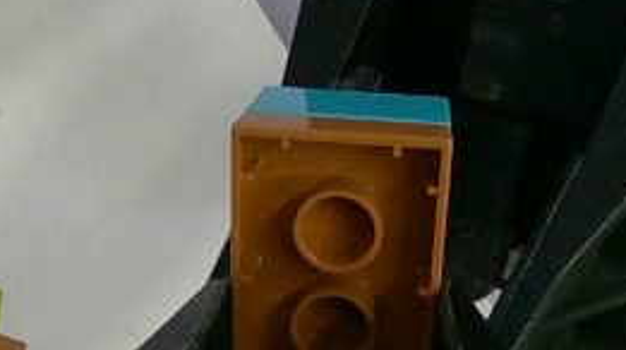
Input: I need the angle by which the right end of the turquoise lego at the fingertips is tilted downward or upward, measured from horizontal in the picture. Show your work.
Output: Ends: right 450,111; left 248,98
Result: 4 deg down
